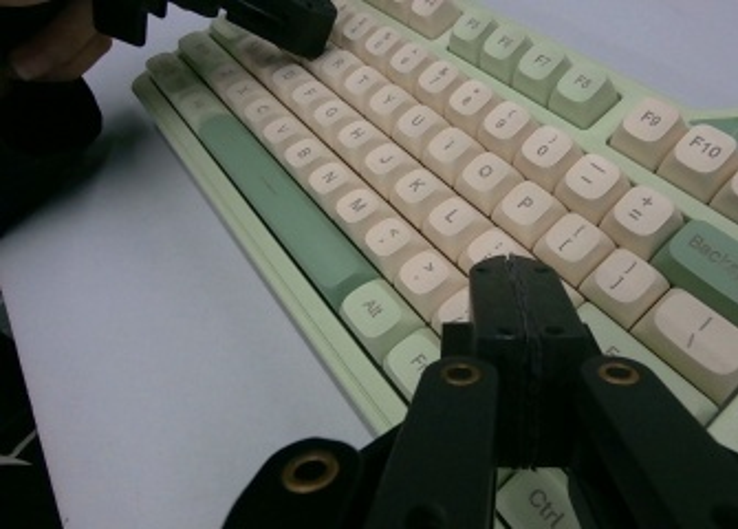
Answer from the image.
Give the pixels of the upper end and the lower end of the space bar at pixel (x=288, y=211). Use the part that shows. (x=207, y=120) and (x=359, y=292)
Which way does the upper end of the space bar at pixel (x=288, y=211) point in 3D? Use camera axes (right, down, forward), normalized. [-0.54, -0.58, 0.60]
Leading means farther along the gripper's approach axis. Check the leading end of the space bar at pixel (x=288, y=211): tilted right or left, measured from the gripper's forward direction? Left.
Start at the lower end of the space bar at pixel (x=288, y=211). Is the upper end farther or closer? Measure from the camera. Farther.
